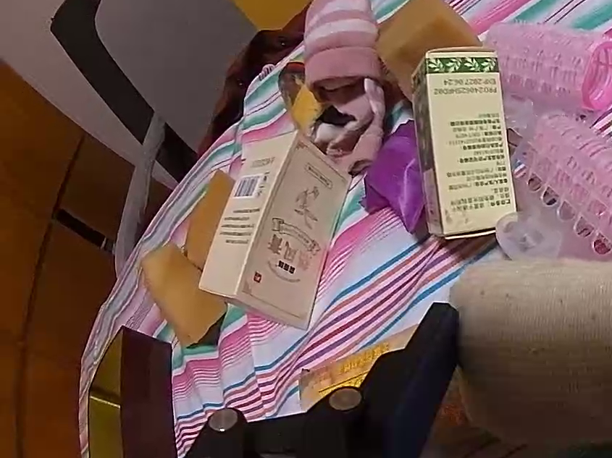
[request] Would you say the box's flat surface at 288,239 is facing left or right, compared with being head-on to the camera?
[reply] Right
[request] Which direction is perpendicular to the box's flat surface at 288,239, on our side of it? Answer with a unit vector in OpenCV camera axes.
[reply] [0.60, -0.03, -0.80]
